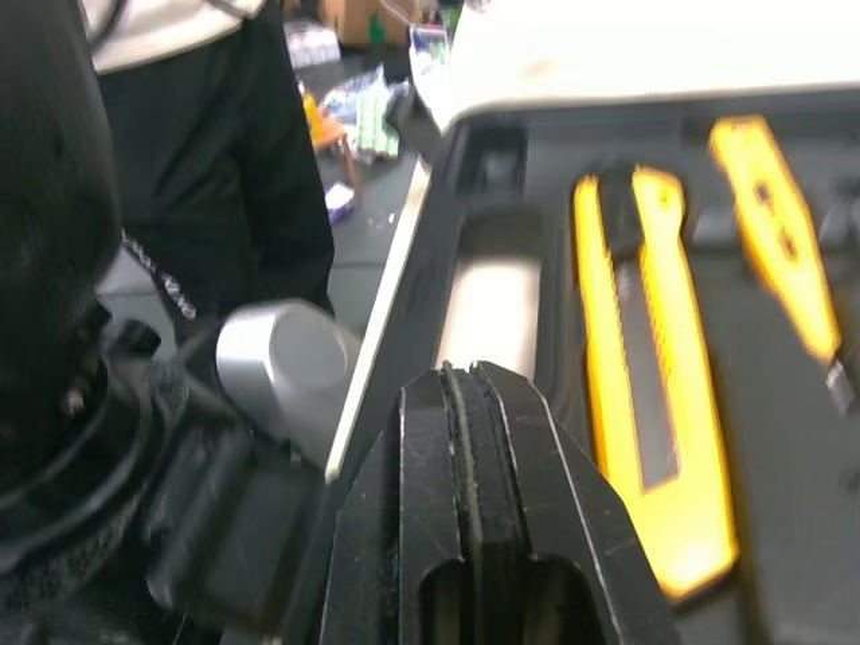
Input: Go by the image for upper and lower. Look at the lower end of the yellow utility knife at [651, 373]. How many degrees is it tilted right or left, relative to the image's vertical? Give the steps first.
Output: Ends: lower [685, 600]; upper [618, 168]
Result: Right by 9°
